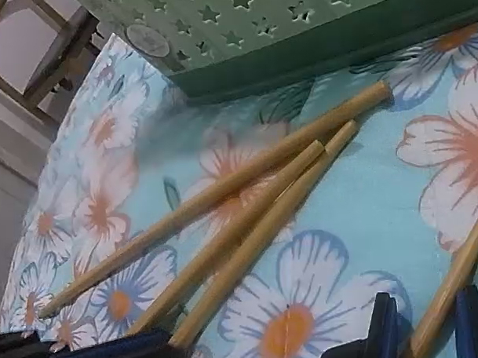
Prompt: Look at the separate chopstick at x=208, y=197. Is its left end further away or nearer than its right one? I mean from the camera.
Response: further away

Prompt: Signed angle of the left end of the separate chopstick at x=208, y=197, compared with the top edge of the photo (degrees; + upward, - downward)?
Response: -33

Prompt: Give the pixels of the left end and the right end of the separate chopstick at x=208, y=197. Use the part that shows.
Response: x=39, y=317 and x=389, y=88

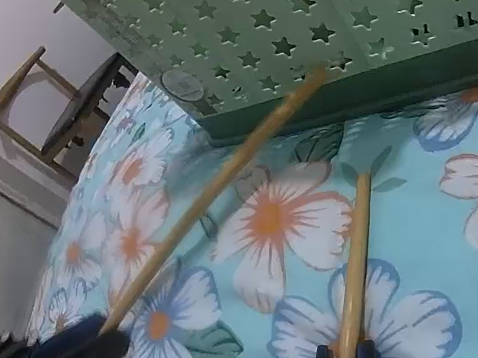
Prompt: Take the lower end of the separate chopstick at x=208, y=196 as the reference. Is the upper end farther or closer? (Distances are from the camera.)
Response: closer

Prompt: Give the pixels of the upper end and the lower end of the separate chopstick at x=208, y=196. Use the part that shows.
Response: x=325, y=70 and x=105, y=334

